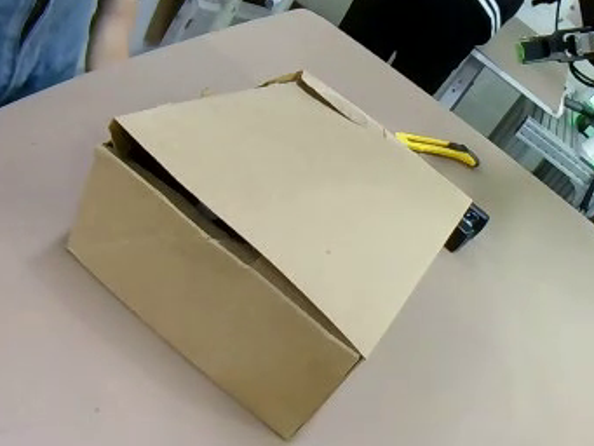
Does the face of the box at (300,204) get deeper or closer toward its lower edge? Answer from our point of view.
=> Closer
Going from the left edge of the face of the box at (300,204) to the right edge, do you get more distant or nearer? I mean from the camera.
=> More distant
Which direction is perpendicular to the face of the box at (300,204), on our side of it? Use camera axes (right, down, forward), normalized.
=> [0.43, -0.72, -0.54]
